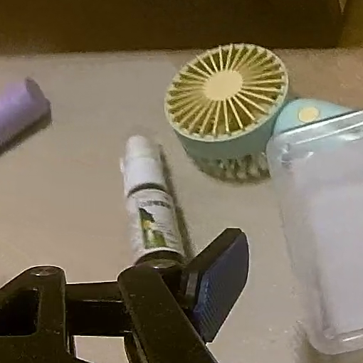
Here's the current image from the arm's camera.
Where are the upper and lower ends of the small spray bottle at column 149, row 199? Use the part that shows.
column 137, row 134 and column 163, row 263
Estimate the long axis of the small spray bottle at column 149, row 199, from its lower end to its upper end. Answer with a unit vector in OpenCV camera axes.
x=-0.18, y=-0.67, z=0.72
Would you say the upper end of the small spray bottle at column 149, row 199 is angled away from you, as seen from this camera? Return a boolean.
True
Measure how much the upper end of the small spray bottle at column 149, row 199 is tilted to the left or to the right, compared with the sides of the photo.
To the left by 11 degrees.
